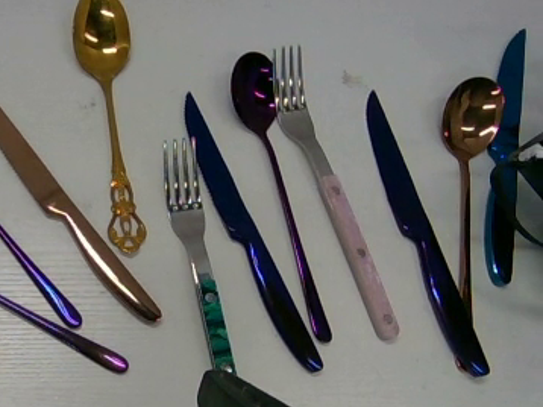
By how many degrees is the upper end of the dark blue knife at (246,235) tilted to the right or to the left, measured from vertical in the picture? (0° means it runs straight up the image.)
Left by 26°.
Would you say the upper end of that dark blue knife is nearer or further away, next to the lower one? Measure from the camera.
Further away.
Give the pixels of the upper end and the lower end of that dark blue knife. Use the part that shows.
(179,99) and (312,373)
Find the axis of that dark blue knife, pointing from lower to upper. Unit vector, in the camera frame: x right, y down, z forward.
x=-0.43, y=-0.85, z=0.31
